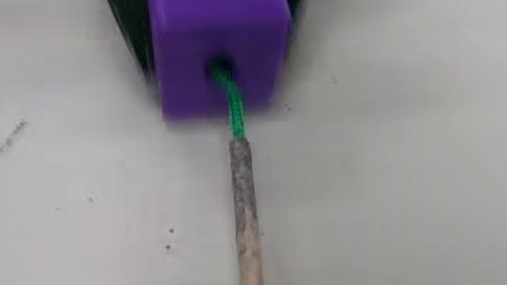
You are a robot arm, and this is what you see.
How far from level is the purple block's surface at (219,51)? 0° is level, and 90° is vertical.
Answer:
89 deg.
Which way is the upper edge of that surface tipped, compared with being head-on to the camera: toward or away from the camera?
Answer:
Toward.
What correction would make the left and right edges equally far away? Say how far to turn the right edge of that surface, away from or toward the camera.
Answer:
Turn it toward the camera by 11 deg.
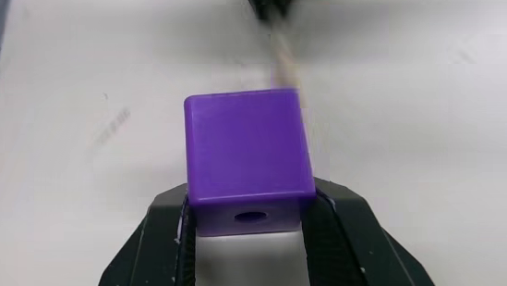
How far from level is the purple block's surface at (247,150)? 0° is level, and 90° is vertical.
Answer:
4 deg.
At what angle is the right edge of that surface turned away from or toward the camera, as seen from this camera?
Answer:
Away by 2 deg.
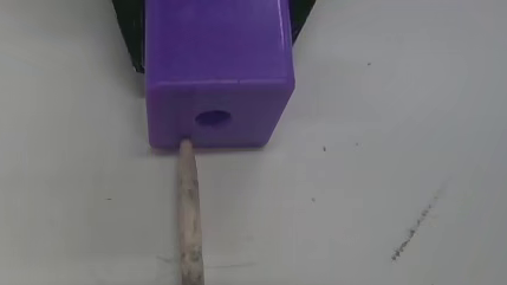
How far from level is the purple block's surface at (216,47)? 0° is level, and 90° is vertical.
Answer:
5 deg.
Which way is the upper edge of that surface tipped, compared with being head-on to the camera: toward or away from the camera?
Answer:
Away.
